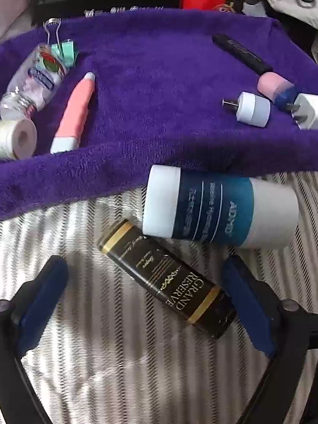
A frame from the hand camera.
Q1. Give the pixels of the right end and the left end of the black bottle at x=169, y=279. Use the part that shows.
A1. x=230, y=325 and x=110, y=230

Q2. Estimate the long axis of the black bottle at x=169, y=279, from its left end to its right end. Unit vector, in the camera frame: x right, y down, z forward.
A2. x=0.77, y=0.59, z=-0.22

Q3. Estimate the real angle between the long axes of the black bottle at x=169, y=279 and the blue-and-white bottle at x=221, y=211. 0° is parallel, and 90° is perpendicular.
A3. 31 degrees.

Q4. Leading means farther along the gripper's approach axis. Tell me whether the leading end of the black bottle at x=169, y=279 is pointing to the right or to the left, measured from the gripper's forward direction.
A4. To the left.

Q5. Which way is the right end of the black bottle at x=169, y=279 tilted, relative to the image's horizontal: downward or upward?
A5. Downward.

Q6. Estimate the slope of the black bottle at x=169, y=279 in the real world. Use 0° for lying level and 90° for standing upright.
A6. 0 degrees.

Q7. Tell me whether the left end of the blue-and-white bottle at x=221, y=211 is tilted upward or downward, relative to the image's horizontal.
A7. Upward.

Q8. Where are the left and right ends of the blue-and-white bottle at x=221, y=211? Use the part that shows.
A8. x=144, y=200 and x=298, y=222

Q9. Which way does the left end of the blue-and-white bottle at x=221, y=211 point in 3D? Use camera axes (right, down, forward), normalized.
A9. x=-0.99, y=-0.15, z=0.03

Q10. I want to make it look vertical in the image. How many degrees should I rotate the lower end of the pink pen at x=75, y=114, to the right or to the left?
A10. Turn it to the right by 18 degrees.

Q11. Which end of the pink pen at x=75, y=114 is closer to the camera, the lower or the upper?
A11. The lower end.

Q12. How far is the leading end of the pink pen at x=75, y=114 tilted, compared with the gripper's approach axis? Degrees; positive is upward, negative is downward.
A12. 49

